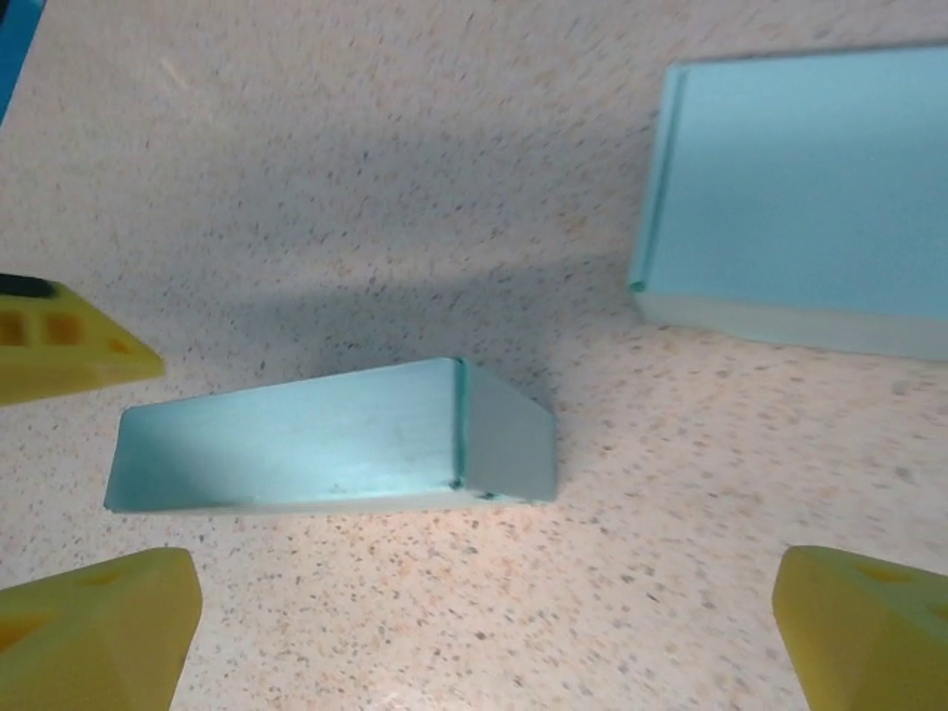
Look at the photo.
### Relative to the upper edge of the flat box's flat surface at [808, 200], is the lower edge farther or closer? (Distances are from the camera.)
Closer.

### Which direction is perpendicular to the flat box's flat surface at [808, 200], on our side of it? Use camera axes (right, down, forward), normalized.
(-0.40, -0.24, -0.89)

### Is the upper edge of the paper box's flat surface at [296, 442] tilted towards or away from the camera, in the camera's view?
Away.

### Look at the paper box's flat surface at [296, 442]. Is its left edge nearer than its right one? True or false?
False.

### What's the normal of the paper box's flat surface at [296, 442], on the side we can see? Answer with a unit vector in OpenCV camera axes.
(-0.39, -0.27, -0.88)

